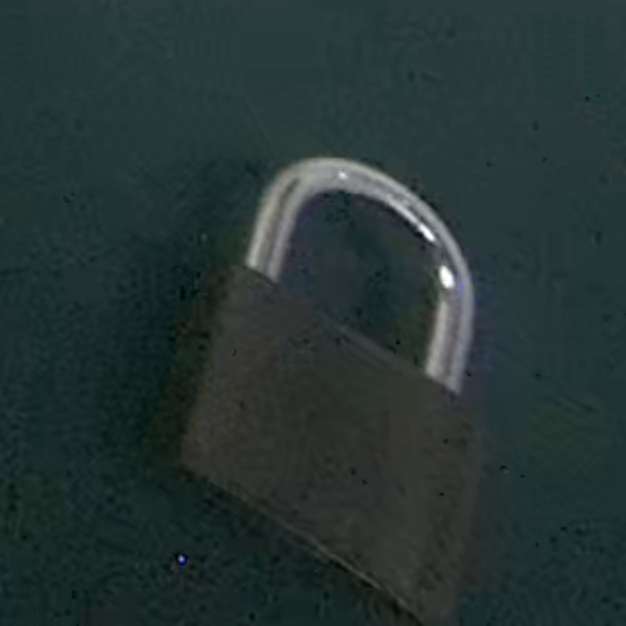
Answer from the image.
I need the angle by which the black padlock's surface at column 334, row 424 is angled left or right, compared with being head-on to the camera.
Right by 30 deg.
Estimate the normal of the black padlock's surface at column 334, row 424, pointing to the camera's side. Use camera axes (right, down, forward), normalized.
x=0.50, y=-0.02, z=-0.86
